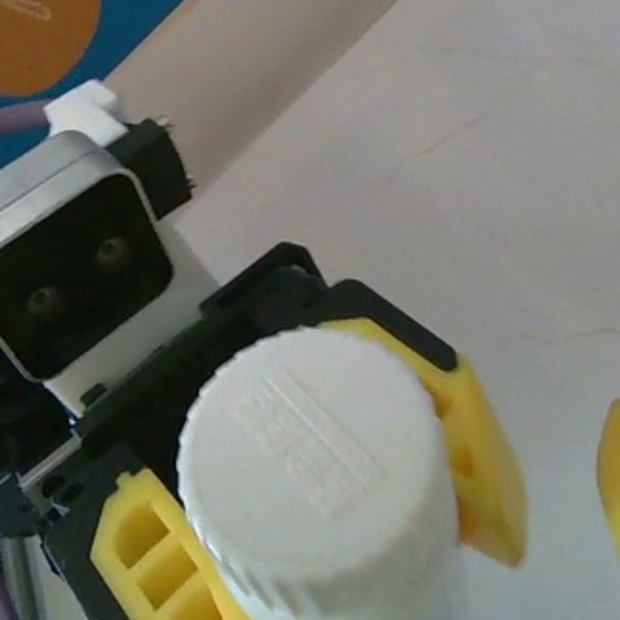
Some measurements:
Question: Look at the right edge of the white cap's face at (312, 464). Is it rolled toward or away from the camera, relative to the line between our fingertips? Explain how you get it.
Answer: Normal (right, down, forward): x=-0.13, y=-0.58, z=-0.80
Line between the fingertips: x=1.00, y=0.00, z=0.03
Result: Toward.

